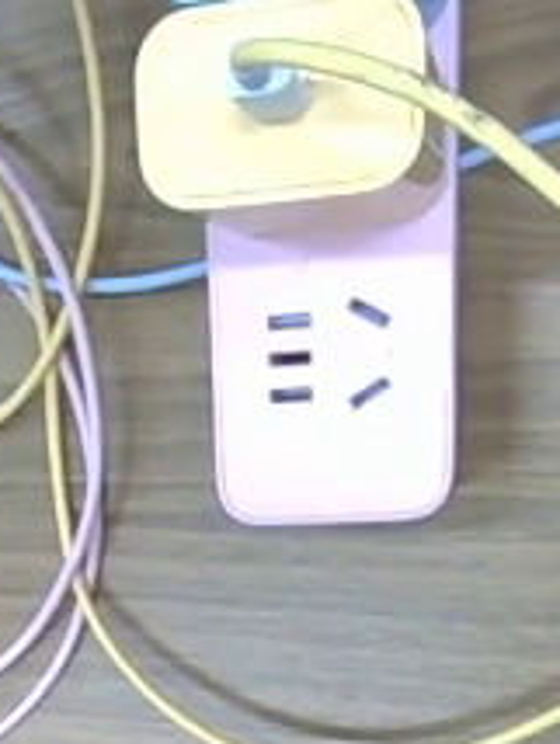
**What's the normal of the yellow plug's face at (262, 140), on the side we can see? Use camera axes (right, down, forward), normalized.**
x=-0.22, y=0.05, z=-0.97

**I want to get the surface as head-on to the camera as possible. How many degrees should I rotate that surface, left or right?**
Turn it right by 14°.

